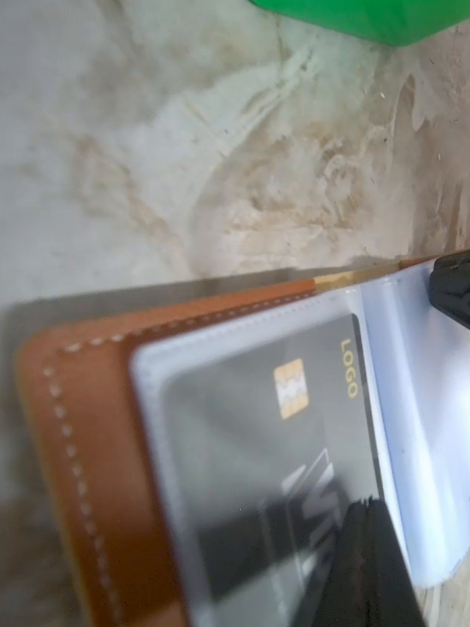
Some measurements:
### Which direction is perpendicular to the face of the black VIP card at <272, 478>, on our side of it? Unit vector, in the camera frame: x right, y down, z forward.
[0.52, -0.08, -0.85]

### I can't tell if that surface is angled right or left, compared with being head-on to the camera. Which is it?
Right.

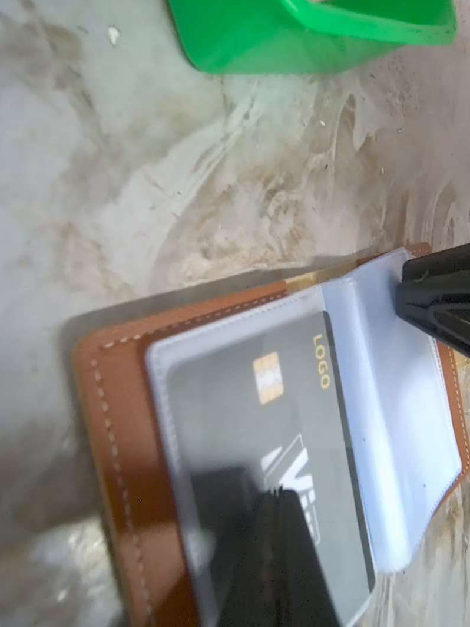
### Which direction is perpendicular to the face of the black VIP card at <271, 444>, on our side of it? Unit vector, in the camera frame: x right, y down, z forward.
[0.59, -0.05, -0.80]

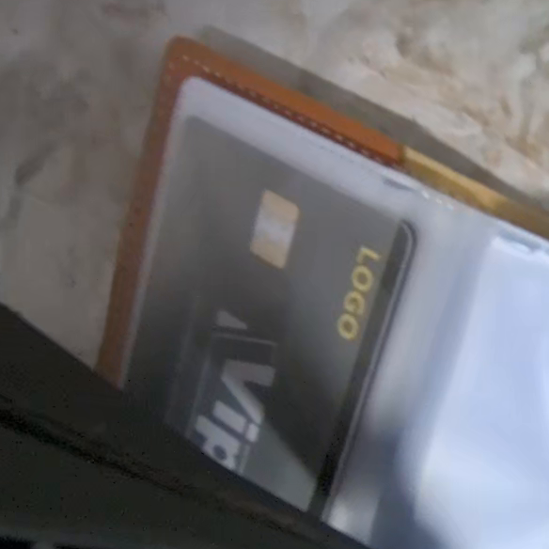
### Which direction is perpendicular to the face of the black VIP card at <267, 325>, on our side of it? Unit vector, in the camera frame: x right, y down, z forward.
[-0.70, -0.10, -0.71]

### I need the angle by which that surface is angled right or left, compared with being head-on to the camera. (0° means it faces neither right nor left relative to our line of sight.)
45° left.

